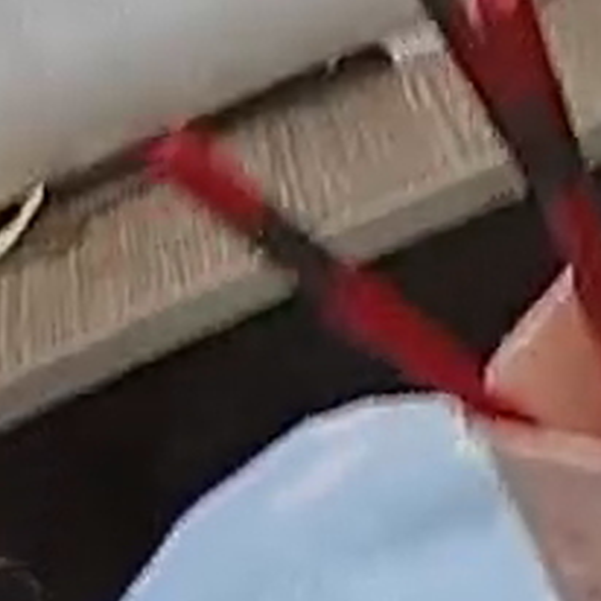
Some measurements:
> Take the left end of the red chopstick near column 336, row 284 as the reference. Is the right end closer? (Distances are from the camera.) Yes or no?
no
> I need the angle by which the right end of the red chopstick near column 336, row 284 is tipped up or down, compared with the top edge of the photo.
down by 39 degrees
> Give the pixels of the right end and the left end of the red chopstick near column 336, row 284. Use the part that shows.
column 523, row 430 and column 153, row 135
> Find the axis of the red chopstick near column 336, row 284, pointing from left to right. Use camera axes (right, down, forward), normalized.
(0.75, 0.56, 0.35)
